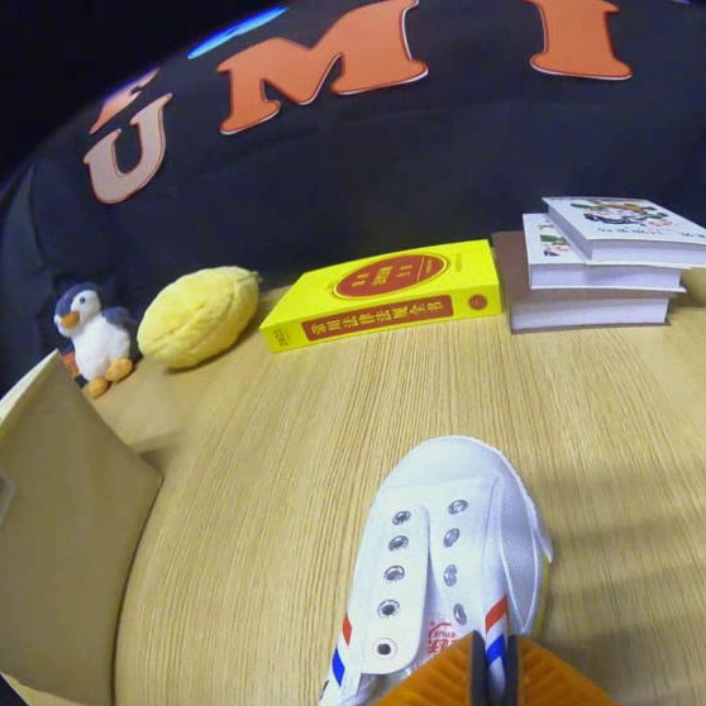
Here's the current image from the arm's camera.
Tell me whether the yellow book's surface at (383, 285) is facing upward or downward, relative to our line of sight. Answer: Up.
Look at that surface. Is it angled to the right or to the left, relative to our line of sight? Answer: Left.
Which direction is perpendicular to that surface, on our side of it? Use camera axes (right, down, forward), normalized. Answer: [-0.33, -0.80, -0.50]
